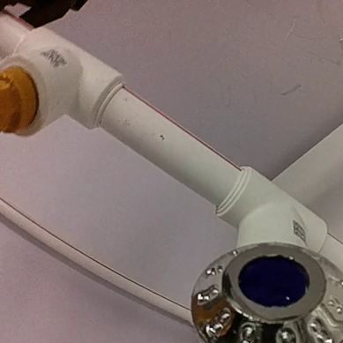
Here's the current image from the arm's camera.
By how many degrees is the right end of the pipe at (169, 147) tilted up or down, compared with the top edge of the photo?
35° down
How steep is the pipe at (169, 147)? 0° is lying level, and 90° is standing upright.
87°
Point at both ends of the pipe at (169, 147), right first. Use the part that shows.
(231, 190) and (108, 103)
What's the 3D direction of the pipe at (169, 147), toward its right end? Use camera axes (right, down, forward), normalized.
x=0.83, y=0.56, z=0.02
